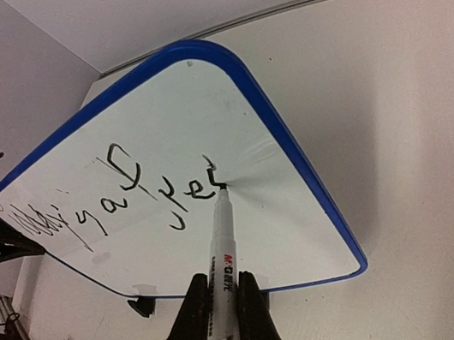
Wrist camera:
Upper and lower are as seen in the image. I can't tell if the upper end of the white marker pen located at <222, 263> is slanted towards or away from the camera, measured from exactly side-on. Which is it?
away
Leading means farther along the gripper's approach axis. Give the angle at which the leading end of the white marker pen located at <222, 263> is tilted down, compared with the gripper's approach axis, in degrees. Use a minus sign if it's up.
5
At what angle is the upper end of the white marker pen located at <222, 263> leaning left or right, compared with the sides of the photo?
right by 1 degree
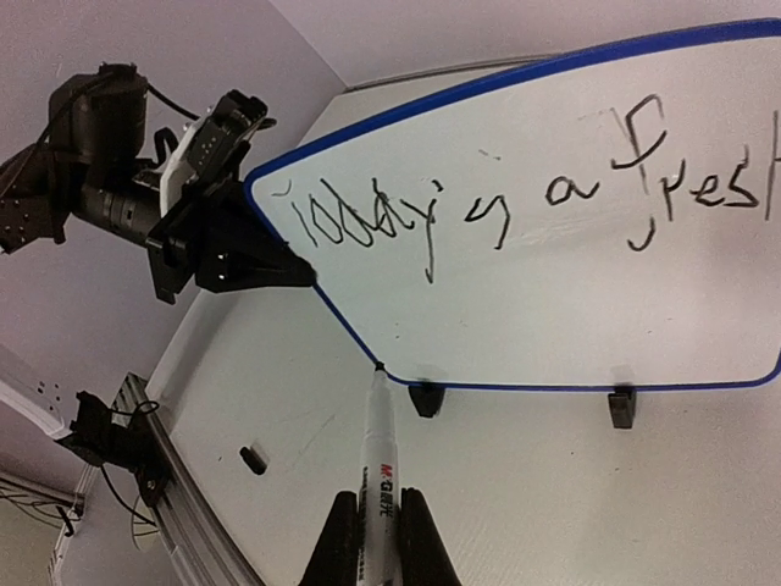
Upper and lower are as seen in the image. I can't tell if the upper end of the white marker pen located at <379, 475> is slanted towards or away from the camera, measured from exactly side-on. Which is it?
away
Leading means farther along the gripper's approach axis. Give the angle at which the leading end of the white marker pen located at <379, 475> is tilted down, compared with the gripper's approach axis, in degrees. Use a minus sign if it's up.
-1
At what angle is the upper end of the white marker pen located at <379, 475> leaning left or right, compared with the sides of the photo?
right by 1 degree
